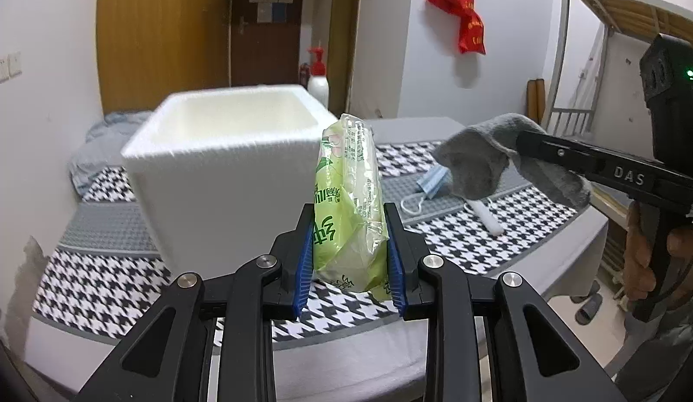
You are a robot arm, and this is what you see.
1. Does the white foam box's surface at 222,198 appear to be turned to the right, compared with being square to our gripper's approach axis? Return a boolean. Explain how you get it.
Normal (right, down, forward): (0.35, 0.57, -0.74)
Fingers: (0.00, -0.47, 0.88)
Result: true
